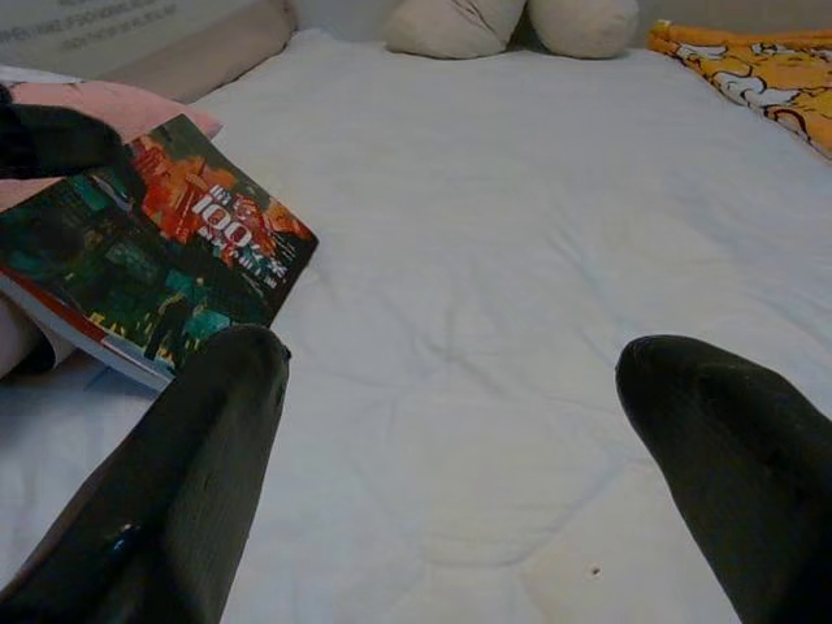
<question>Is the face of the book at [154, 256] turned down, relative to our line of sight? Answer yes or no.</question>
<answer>no</answer>
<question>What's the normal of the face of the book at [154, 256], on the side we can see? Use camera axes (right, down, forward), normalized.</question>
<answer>(0.68, -0.53, -0.51)</answer>
